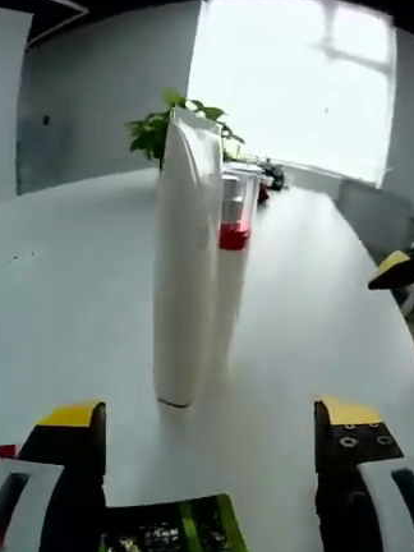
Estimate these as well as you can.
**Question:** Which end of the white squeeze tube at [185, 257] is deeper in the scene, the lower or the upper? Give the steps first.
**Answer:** Ends: lower [184, 406]; upper [190, 109]
Axis, upper to lower (right, down, forward): (-0.06, 0.86, 0.51)
Result: Lower.

